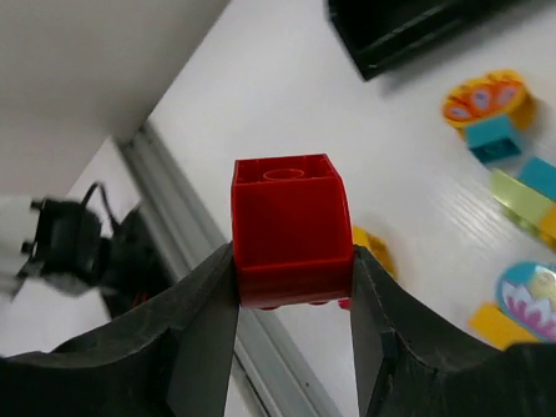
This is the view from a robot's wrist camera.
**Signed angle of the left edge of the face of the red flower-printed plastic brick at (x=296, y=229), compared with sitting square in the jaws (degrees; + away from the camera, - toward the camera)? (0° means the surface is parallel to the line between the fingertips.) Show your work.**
Normal (right, down, forward): [0.00, -0.29, -0.96]
Line between the fingertips: [1.00, 0.00, -0.08]
Result: -4

